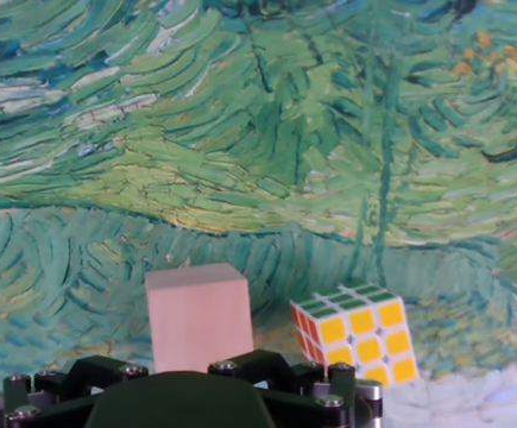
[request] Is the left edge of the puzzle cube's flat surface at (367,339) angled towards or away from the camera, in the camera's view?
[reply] Towards.
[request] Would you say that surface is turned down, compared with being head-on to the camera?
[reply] Yep.
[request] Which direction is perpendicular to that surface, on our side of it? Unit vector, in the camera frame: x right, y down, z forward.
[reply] x=0.21, y=0.11, z=-0.97
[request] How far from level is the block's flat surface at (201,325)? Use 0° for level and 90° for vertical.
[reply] 3°.
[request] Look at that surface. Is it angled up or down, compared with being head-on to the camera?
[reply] Down.
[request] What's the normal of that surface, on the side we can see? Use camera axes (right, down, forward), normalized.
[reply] x=0.21, y=0.11, z=-0.97
